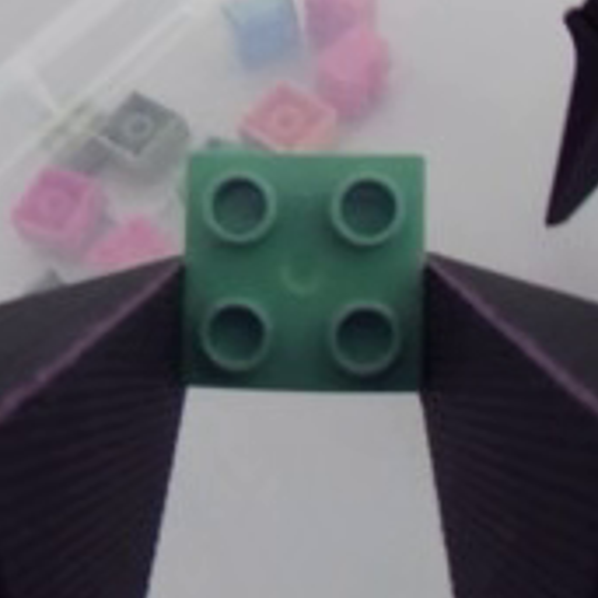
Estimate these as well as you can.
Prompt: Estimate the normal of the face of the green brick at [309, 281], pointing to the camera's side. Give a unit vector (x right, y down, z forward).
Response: x=-0.02, y=0.12, z=-0.99

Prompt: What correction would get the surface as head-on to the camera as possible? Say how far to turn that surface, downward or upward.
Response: Turn it 5° upward

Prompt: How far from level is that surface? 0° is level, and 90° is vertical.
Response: 33°

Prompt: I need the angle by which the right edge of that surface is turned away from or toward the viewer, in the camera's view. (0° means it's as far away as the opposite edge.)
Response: 0°

